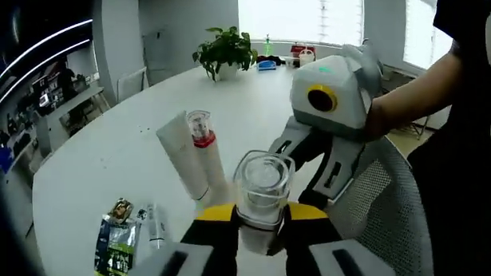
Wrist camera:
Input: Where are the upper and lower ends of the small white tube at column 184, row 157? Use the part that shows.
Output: column 167, row 116 and column 203, row 197
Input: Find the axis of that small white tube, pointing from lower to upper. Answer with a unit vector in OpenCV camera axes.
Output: x=-0.13, y=-0.82, z=-0.56
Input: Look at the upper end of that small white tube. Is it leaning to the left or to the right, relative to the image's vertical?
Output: To the left.
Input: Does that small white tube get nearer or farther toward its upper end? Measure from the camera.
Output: Nearer.
